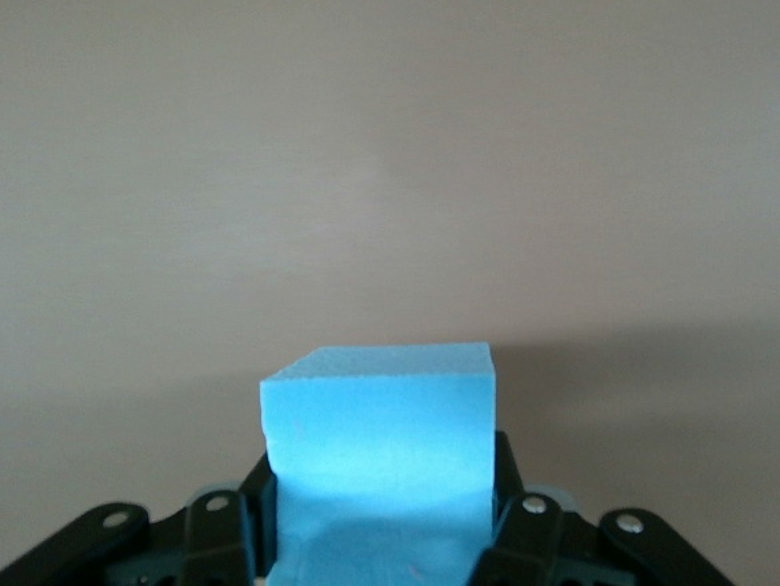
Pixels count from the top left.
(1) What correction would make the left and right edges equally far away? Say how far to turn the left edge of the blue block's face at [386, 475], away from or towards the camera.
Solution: Turn it 7 degrees towards the camera
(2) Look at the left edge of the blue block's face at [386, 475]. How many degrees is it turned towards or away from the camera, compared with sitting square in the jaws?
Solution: 2 degrees away from the camera
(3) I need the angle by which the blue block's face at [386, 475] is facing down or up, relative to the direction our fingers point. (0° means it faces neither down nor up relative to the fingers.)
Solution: 5 degrees up
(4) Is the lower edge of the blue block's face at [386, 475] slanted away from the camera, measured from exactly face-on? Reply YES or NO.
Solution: YES
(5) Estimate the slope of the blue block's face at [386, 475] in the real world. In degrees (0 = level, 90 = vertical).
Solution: 3 degrees
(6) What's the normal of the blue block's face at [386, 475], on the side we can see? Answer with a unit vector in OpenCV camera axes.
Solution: [-0.11, 0.09, -0.99]
